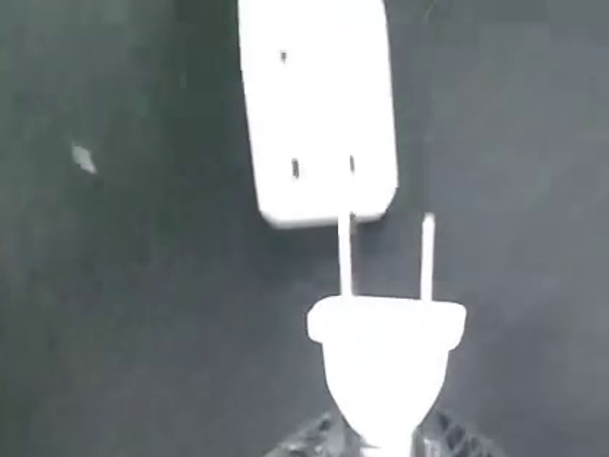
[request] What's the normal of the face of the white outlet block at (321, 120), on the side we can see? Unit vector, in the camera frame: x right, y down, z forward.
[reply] [-0.06, -0.02, -1.00]
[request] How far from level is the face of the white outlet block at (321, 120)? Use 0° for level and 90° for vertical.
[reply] 1 degree
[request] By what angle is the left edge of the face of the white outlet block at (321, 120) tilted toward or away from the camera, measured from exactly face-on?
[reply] away by 2 degrees
